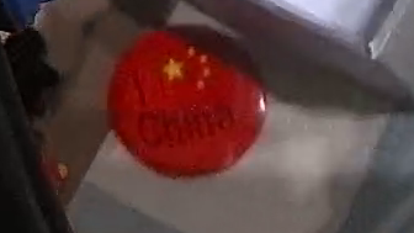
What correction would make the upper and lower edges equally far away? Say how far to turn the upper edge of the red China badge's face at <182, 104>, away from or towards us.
turn it towards us by 6°
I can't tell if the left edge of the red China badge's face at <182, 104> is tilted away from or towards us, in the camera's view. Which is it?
away
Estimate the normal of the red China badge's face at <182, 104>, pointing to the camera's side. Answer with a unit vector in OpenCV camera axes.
(-0.41, -0.08, -0.91)
